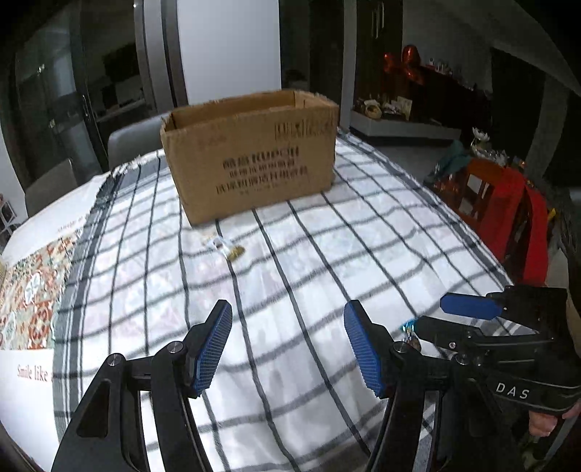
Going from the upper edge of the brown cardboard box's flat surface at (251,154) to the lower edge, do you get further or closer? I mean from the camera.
Further.
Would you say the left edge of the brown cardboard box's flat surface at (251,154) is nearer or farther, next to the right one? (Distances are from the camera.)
Nearer.
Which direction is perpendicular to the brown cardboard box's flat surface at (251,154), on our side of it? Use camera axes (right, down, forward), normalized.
(0.37, 0.69, -0.63)
